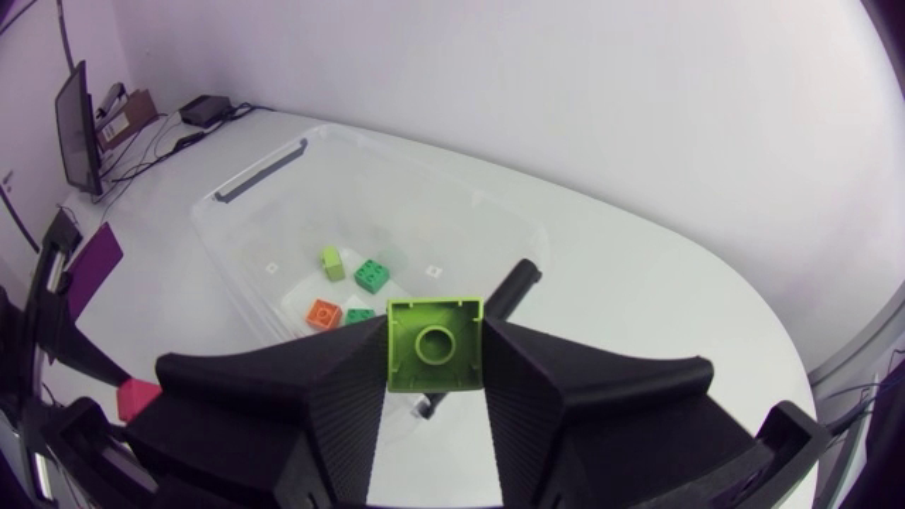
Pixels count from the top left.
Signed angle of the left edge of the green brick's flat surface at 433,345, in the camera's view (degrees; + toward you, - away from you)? 1
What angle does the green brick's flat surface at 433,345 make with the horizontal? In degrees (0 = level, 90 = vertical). 33°.
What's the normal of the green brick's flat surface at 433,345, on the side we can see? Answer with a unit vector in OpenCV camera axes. x=0.07, y=-0.11, z=-0.99
